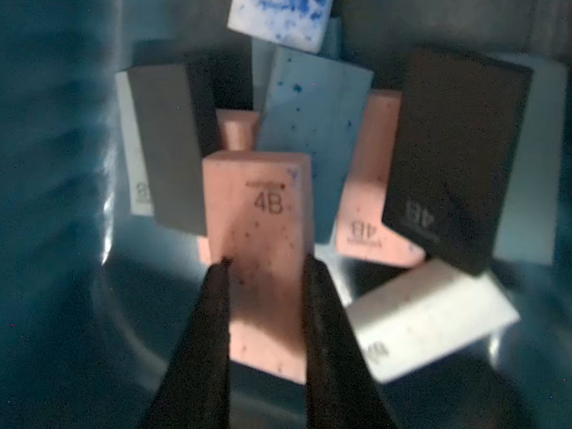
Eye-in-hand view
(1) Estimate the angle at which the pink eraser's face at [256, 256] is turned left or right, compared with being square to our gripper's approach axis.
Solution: Left by 21°.
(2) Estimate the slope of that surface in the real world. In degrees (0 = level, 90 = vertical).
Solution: 8°.
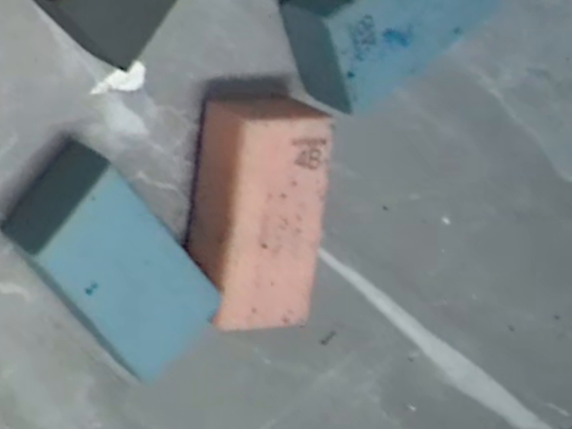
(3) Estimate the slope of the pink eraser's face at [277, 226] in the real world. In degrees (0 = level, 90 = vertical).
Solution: 2°.
